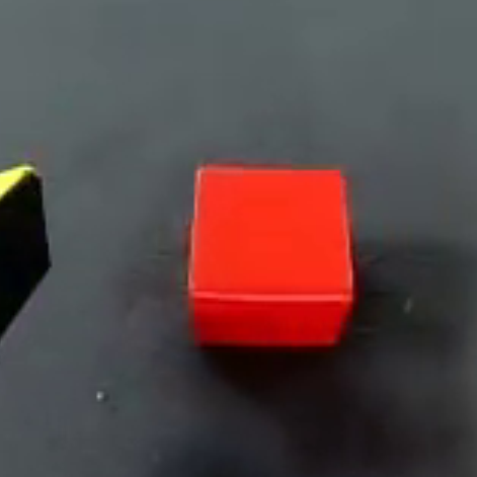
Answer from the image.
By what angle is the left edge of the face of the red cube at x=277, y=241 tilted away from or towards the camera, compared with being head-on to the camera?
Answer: towards the camera by 3°
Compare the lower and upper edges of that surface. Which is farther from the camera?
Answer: the upper edge
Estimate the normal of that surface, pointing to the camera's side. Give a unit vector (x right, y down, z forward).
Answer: x=0.00, y=-0.46, z=-0.89
